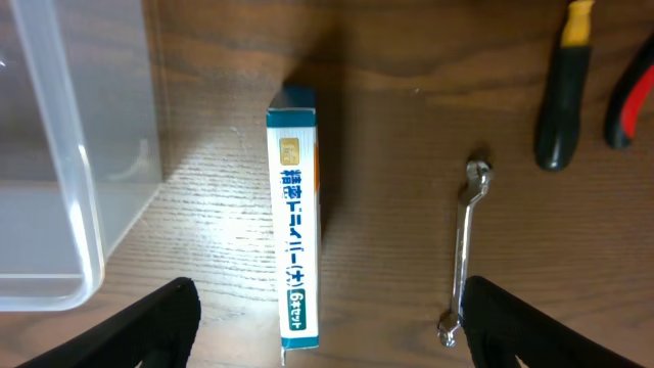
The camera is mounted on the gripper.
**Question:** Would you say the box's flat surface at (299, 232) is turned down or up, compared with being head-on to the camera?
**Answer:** down

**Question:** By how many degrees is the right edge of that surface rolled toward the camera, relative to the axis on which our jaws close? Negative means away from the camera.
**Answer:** -7

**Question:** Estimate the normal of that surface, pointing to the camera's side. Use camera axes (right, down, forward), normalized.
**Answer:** [0.12, 0.36, -0.92]

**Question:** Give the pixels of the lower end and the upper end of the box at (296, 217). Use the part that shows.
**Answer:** (300, 358) and (293, 87)

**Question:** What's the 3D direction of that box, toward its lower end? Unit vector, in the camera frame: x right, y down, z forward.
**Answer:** [-0.01, 0.93, 0.36]

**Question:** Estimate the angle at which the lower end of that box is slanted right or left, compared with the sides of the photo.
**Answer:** 1° right

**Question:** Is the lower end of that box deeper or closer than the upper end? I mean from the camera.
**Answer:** deeper

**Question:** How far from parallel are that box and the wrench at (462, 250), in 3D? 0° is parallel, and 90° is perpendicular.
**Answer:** 4°

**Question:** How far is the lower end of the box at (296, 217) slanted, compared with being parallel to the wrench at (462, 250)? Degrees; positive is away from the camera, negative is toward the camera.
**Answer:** -2

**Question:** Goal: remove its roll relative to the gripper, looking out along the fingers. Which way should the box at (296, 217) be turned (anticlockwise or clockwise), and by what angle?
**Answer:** 0°

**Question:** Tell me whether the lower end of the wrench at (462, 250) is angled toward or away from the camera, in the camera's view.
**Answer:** away

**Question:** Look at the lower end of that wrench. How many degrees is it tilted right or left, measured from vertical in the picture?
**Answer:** 8° left

